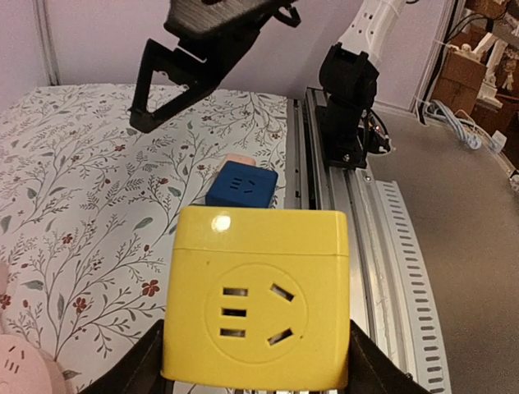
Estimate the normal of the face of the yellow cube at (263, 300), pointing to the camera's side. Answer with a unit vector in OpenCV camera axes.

(-0.04, -0.39, -0.92)

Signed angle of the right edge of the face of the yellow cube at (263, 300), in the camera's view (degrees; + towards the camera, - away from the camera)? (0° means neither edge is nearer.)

1

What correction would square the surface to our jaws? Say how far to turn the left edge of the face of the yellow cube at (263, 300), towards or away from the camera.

turn it towards the camera by 3°

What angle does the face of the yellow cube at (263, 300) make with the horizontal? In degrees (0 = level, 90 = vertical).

24°

